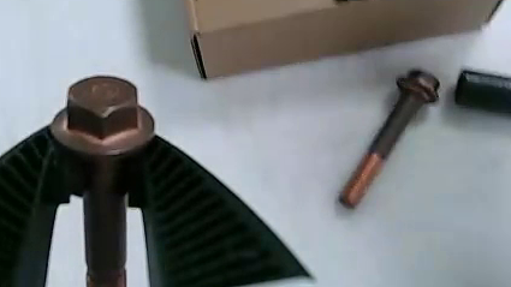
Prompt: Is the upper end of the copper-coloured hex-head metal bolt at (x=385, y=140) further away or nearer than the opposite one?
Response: Further away

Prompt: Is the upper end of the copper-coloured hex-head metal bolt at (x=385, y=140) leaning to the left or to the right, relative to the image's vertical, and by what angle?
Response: Right by 31 deg

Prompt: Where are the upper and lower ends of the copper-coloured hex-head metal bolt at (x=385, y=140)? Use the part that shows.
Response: (x=426, y=72) and (x=345, y=206)

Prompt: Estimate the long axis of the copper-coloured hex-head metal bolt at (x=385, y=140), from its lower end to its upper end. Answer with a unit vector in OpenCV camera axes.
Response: x=0.54, y=-0.82, z=0.18

